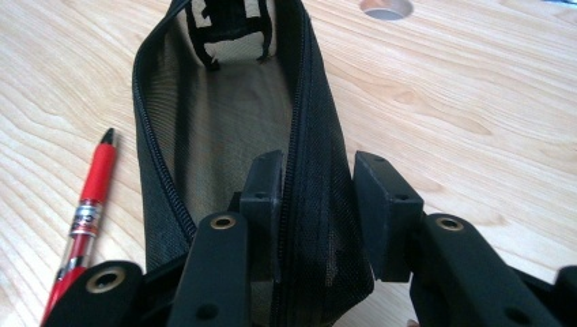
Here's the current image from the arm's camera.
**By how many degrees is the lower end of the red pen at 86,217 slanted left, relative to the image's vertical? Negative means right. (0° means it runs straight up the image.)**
17

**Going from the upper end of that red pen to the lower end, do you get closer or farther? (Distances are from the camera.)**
Closer

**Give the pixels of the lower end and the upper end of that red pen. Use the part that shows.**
53,323 and 113,129

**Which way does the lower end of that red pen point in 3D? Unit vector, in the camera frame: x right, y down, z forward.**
x=0.12, y=0.80, z=-0.58

